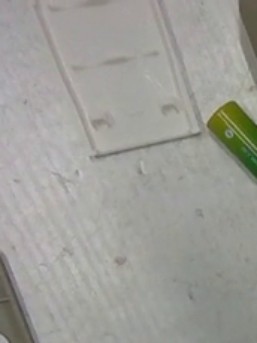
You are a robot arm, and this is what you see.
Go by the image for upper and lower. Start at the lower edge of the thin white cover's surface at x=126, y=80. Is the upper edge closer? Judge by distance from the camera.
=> no
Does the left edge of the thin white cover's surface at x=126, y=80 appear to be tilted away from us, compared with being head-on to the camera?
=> yes
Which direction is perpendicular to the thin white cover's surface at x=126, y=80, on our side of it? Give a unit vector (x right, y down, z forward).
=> x=-0.17, y=-0.10, z=-0.98
